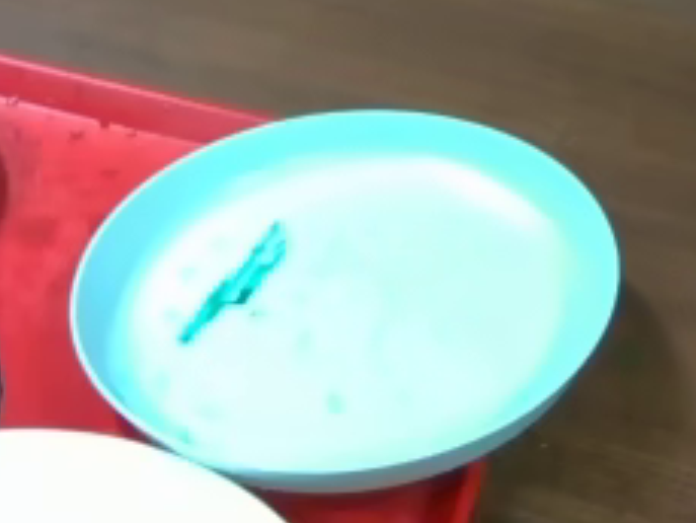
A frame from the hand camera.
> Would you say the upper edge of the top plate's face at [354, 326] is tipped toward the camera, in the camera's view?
nope
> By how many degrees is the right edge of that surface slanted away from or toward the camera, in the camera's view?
toward by 1°
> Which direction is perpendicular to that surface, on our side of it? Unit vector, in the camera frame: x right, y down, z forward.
(-0.02, -0.76, -0.65)
